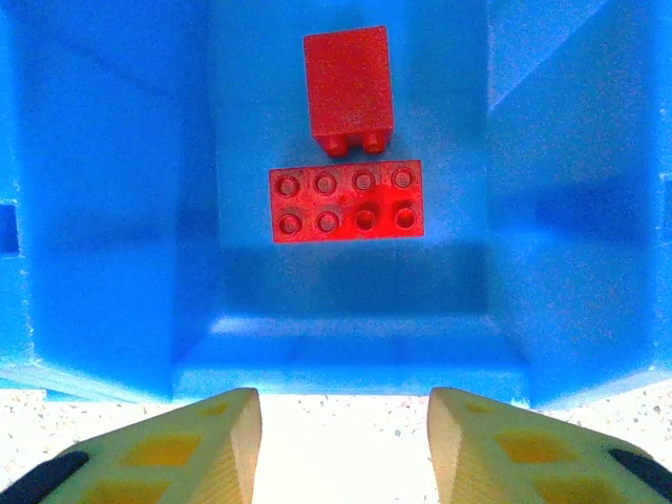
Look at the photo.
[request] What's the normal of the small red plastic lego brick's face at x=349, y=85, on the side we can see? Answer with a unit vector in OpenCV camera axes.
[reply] (-0.08, 0.07, -0.99)
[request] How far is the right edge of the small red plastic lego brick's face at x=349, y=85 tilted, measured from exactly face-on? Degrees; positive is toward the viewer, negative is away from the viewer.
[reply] 3
